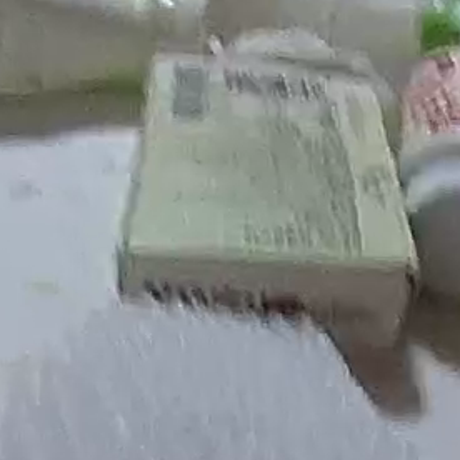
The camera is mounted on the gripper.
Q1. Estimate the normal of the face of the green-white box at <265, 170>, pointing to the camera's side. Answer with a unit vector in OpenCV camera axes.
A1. [0.06, -0.83, -0.55]

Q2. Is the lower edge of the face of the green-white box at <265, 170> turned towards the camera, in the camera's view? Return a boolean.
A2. True

